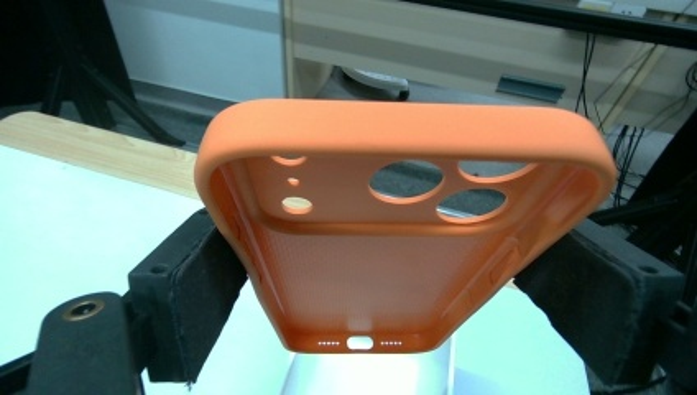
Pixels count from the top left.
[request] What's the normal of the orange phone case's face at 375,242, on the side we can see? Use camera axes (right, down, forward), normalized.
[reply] (-0.01, 0.80, -0.60)
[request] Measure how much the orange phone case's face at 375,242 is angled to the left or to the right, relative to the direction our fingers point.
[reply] 1 degree left
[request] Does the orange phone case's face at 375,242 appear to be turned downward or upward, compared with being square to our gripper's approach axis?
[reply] down
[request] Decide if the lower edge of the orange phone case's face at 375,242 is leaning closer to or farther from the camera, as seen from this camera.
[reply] farther
